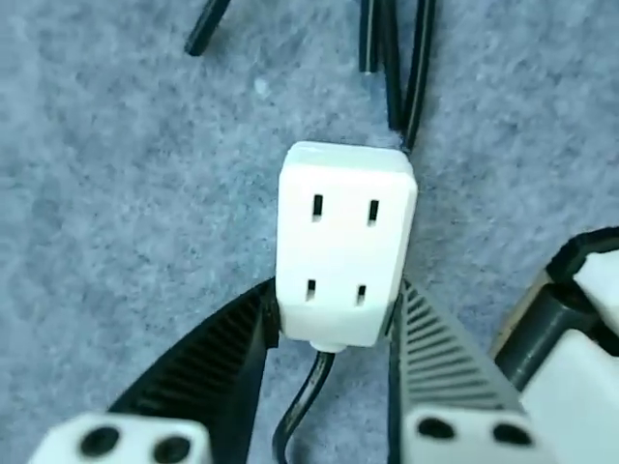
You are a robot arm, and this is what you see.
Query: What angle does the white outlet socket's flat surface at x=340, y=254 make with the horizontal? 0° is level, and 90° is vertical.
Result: 10 degrees
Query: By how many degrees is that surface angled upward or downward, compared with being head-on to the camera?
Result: 34 degrees down
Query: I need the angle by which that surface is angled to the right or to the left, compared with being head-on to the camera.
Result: 0 degrees
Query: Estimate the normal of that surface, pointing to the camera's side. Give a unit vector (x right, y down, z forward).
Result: x=-0.06, y=0.51, z=-0.86
